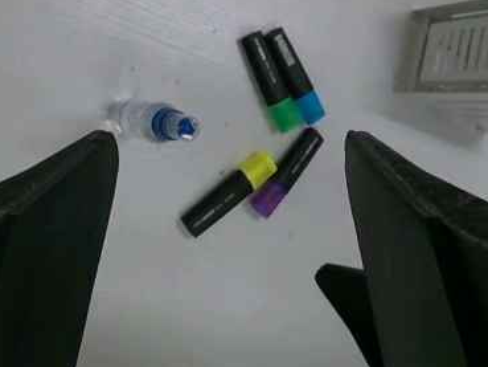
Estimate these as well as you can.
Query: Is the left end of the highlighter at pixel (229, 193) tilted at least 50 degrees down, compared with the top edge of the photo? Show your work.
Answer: Ends: left (187, 228); right (271, 159)
Result: No
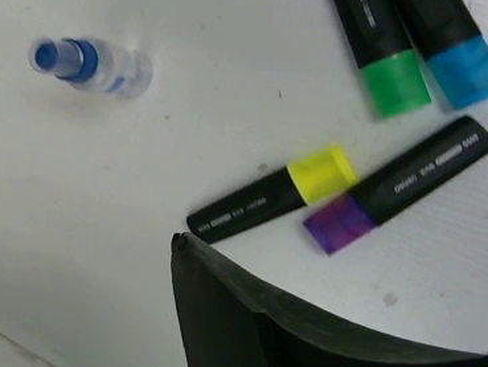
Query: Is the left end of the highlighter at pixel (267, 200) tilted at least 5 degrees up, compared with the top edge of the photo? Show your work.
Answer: Ends: left (192, 234); right (349, 162)
Result: No
